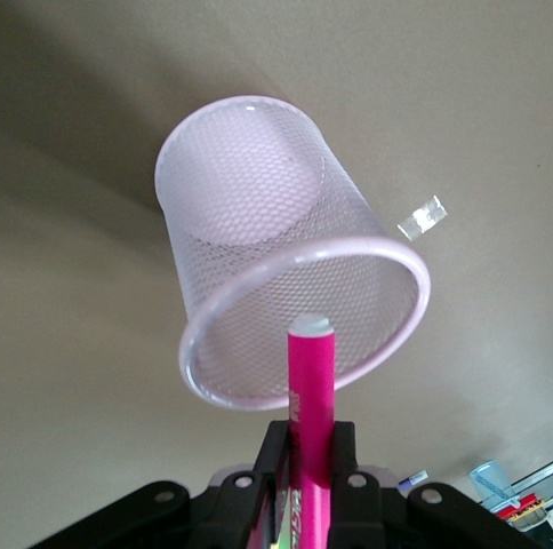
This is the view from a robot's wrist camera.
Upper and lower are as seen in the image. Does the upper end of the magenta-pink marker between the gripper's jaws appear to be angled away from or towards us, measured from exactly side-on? towards us
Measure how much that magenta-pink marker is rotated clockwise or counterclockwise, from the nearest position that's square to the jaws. 2 deg clockwise
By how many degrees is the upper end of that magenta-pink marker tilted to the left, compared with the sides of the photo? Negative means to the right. 0
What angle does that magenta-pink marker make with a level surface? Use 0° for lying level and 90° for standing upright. 36 deg
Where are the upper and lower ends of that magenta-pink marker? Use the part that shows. 310,313 and 310,548
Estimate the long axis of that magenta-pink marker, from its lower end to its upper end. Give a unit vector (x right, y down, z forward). (-0.01, -0.98, -0.19)
